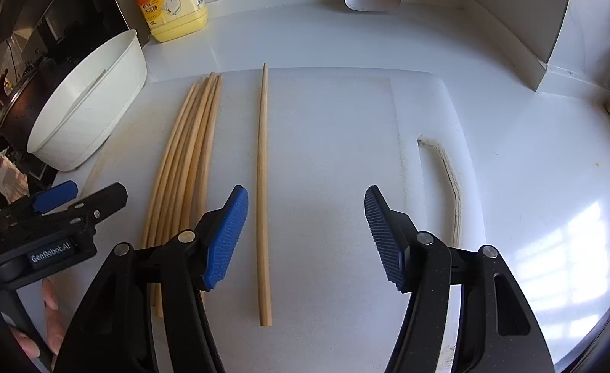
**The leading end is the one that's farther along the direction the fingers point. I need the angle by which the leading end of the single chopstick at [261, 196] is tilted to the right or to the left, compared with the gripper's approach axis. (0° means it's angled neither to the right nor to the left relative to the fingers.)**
7° to the left

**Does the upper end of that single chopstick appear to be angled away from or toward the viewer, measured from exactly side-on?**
away from the viewer

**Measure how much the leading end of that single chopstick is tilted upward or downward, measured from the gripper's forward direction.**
36° upward

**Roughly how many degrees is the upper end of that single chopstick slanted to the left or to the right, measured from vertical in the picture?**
0°

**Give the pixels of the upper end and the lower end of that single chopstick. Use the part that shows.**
[266, 63] and [267, 327]

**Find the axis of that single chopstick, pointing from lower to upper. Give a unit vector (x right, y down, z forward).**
[-0.09, -0.88, 0.46]

